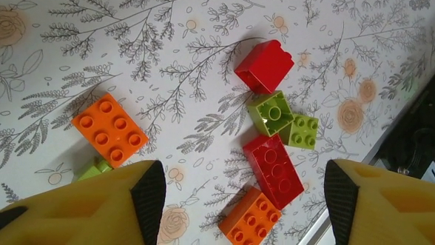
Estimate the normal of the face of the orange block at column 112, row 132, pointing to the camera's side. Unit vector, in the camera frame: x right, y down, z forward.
[0.36, 0.09, -0.93]

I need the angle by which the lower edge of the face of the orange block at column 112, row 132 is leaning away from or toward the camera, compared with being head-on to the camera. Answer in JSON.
{"direction": "away", "degrees": 7}

